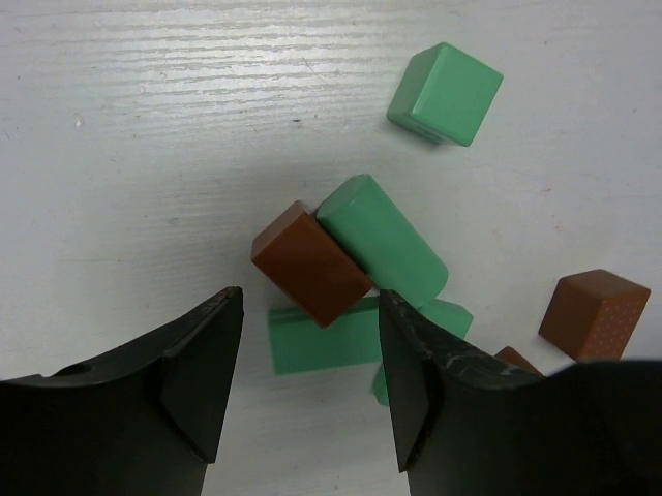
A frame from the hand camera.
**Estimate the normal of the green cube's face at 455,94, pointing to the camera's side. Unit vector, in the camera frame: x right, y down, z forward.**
x=0.13, y=0.28, z=-0.95

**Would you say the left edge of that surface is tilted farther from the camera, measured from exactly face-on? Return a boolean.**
False

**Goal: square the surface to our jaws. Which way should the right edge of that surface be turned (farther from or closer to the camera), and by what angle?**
Turn it closer to the camera by 7 degrees

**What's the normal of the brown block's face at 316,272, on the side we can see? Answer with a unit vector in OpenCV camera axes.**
x=0.11, y=0.32, z=-0.94

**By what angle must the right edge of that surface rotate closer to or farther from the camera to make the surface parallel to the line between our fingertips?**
Turn it closer to the camera by 6 degrees

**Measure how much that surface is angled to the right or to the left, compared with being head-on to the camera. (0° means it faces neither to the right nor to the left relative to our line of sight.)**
Right by 5 degrees

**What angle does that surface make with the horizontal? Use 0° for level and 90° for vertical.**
3 degrees

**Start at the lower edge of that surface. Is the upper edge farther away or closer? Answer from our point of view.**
Closer

